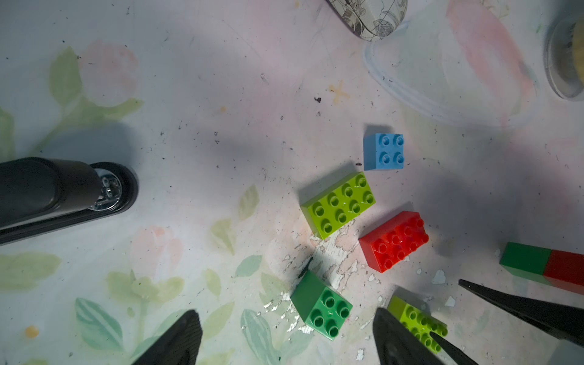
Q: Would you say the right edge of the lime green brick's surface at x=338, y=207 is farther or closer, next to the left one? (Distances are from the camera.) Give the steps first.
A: Normal (right, down, forward): (0.26, -0.07, -0.96)
Result: farther
